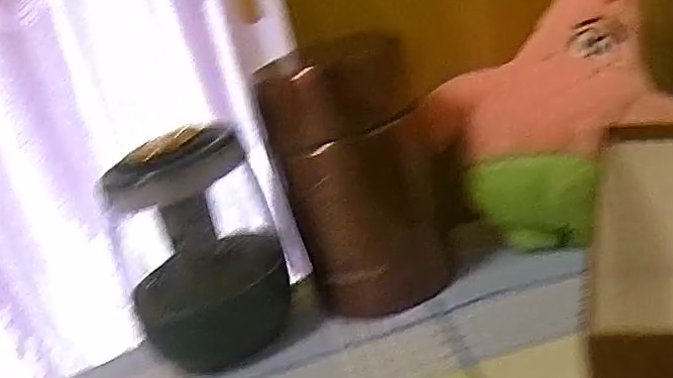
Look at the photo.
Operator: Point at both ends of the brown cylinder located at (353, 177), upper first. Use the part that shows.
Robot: (318, 44) and (392, 312)
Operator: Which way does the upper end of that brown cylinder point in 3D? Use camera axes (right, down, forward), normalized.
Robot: [-0.29, -0.92, -0.27]
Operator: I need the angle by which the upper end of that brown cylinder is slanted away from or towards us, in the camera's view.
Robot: 16° towards
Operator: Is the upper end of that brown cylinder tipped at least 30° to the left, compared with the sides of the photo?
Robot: no
